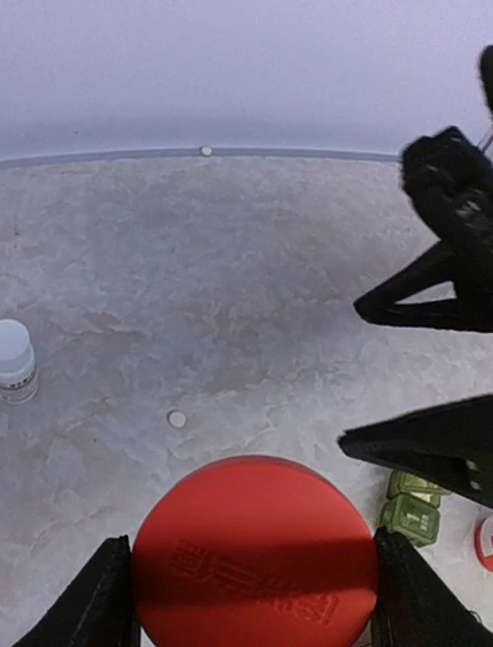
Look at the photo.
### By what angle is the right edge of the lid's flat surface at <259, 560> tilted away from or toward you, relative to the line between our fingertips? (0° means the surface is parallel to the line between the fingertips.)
away from me by 1 degree

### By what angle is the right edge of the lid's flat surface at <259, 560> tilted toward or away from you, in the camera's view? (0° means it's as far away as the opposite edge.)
away from me by 1 degree

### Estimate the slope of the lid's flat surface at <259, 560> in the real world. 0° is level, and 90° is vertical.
27 degrees

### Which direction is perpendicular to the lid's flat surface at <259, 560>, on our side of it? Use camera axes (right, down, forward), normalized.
x=0.00, y=-0.26, z=-0.97

